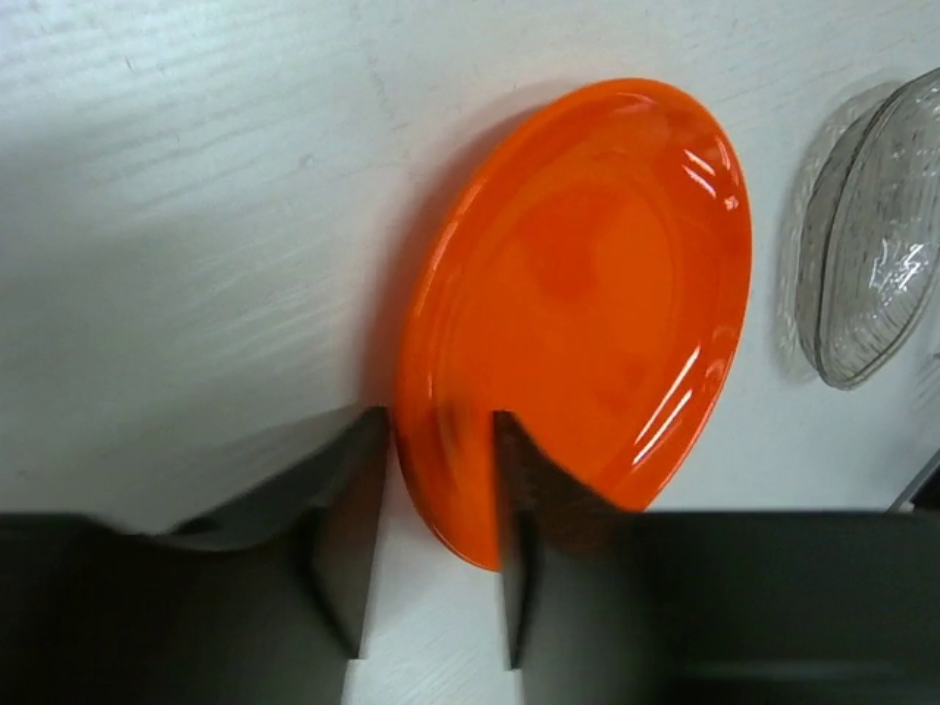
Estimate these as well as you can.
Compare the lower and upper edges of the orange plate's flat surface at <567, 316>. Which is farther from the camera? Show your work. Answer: Normal (right, down, forward): (0.61, 0.28, -0.74)
Result: the lower edge
